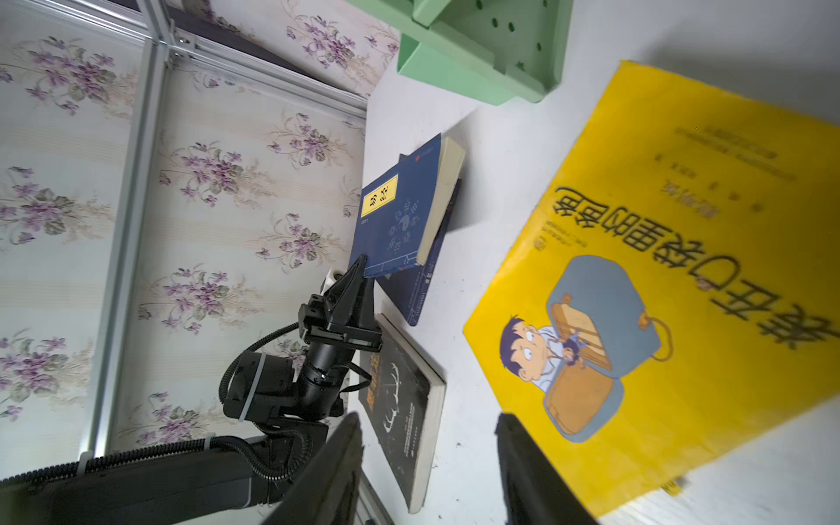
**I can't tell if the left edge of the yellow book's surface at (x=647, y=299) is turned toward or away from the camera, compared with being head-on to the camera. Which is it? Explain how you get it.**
Normal (right, down, forward): [-0.88, -0.04, -0.48]
Result: Away from the camera

